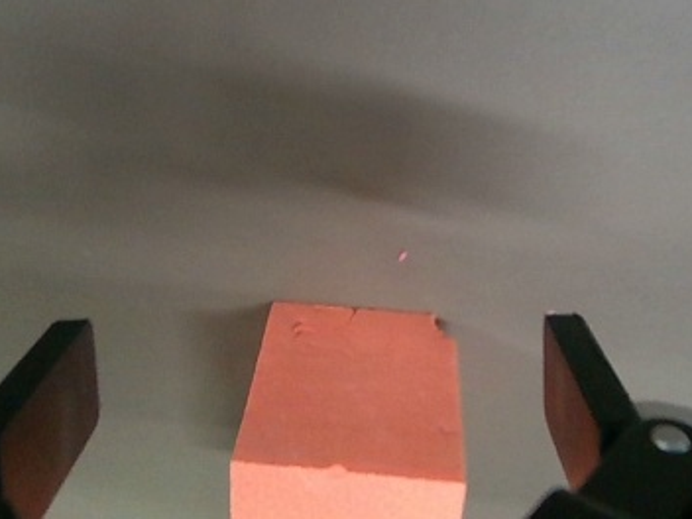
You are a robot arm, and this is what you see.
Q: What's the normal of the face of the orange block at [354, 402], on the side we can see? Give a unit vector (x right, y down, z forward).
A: x=0.05, y=-0.76, z=-0.64
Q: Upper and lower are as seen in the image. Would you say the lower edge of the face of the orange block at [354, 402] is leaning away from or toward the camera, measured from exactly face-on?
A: Toward the camera
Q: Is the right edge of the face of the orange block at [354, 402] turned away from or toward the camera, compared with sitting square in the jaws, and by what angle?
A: Away from the camera by 5 deg
